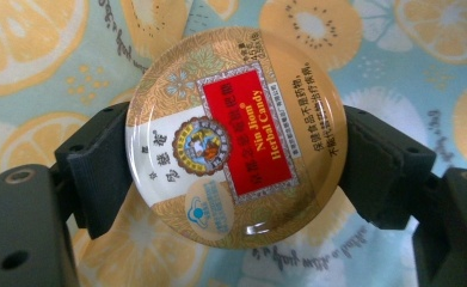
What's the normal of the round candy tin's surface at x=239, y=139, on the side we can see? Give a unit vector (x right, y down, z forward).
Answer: (0.09, 0.00, -1.00)
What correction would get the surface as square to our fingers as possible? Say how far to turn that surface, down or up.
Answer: Turn it down by 18 degrees
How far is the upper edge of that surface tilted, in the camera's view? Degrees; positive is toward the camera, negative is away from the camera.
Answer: -1
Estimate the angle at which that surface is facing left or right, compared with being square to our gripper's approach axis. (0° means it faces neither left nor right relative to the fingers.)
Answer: Right by 1 degree
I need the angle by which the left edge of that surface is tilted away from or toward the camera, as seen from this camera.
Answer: Toward the camera by 7 degrees
